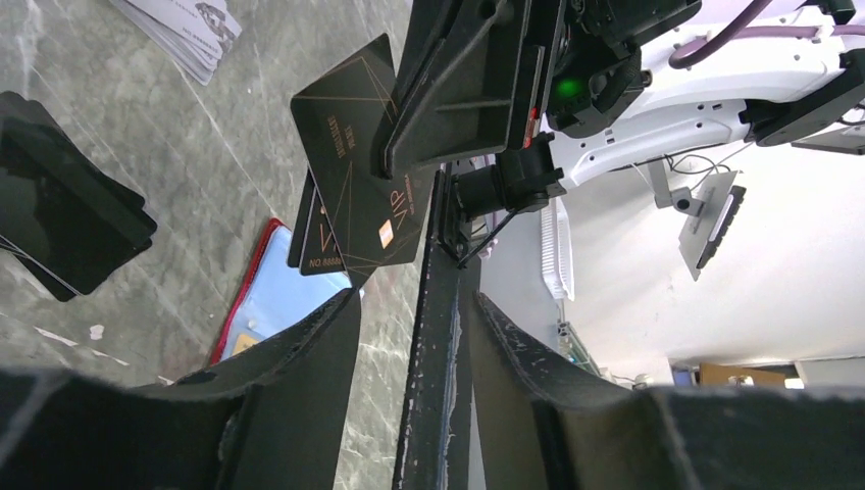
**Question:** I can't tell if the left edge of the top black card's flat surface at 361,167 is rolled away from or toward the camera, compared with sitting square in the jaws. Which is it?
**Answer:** toward

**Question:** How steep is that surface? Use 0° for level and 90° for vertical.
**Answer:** 27°

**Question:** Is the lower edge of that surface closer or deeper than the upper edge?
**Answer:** deeper

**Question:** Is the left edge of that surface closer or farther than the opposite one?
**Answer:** closer

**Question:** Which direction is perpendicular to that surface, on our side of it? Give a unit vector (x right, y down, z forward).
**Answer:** x=0.89, y=0.22, z=-0.40

